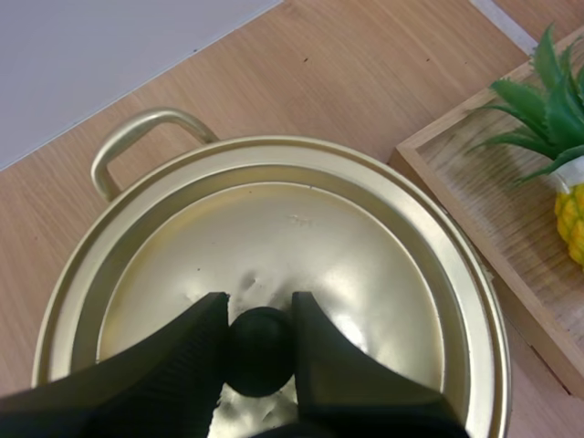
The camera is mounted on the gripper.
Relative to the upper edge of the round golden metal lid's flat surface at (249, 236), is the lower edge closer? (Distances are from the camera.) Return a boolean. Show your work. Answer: Normal (right, down, forward): x=-0.06, y=-0.21, z=-0.98
Result: true
